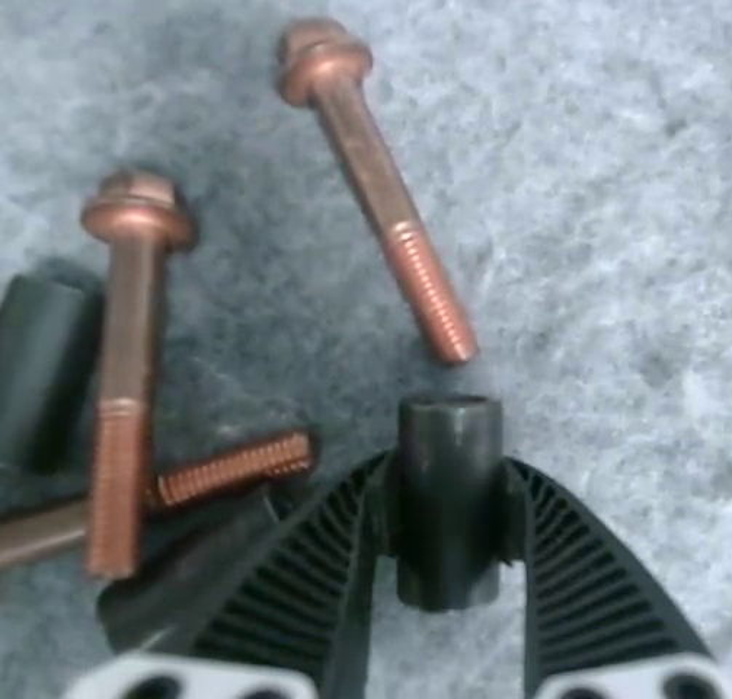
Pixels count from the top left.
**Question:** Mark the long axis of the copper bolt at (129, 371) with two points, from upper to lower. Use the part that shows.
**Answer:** (143, 172) and (114, 576)

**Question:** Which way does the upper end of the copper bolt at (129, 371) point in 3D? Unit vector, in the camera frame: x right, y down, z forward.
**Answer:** (-0.04, -0.95, 0.32)

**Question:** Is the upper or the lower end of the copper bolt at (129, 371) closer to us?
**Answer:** the lower end

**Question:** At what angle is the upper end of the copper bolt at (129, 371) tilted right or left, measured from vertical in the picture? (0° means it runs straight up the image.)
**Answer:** 4 degrees right

